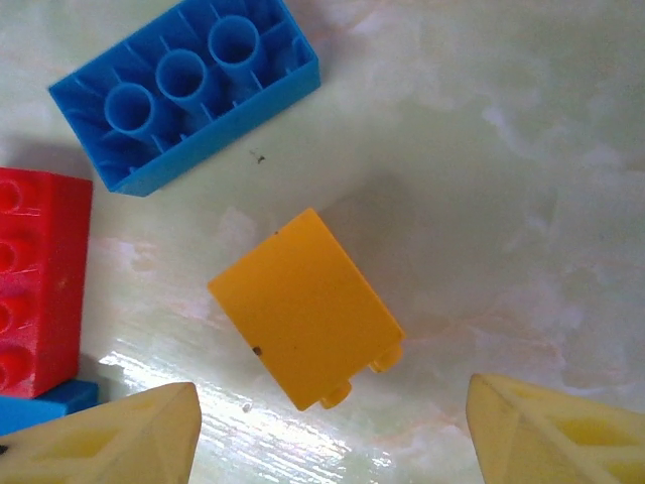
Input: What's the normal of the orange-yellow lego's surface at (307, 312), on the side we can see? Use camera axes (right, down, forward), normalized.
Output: (-0.06, 0.02, -1.00)
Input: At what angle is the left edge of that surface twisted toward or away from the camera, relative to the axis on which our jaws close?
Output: away from the camera by 2°
